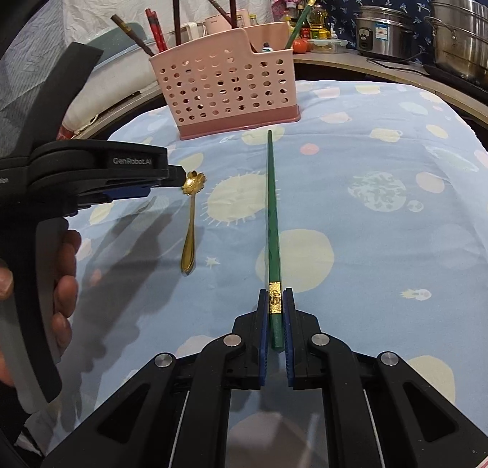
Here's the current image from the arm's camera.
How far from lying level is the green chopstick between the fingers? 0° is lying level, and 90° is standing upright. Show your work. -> Ends: upper x=269, y=130; lower x=277, y=352
Axis, lower to upper (right, down, forward): [0.06, -0.76, 0.65]
Up: [-0.28, -0.60, -0.75]
Result: 3 degrees
